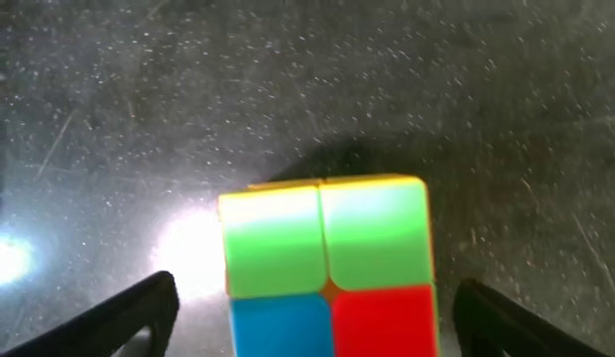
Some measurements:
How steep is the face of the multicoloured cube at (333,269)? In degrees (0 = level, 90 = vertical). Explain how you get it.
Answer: Normal (right, down, forward): x=-0.04, y=0.05, z=-1.00
Up: x=-0.07, y=0.03, z=-1.00
Result: 2°
